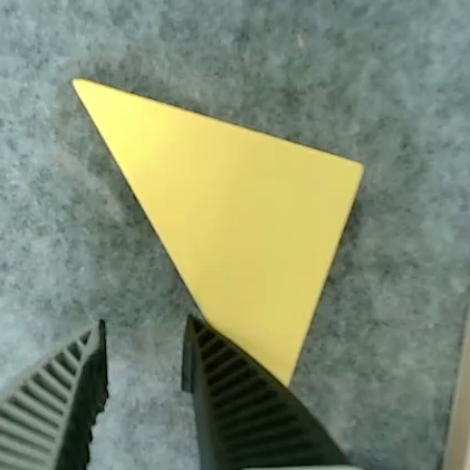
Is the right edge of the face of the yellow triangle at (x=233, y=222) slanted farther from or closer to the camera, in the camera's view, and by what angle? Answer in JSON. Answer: {"direction": "farther", "degrees": 6}
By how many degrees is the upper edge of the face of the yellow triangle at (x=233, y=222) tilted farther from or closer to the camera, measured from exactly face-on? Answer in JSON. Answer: {"direction": "closer", "degrees": 6}
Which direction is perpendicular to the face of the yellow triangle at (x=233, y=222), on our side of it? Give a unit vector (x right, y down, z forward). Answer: x=0.11, y=0.13, z=-0.99
